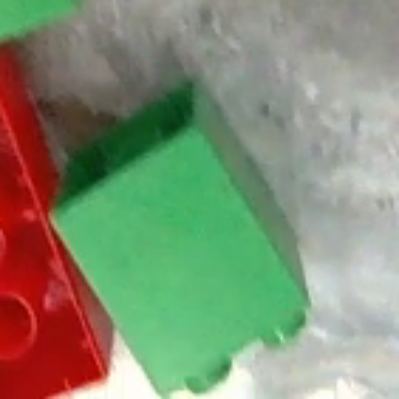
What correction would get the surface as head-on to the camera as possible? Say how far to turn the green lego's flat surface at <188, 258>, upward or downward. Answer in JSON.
{"turn": "up", "degrees": 22}
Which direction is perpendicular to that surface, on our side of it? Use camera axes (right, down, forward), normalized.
x=0.01, y=0.34, z=-0.94
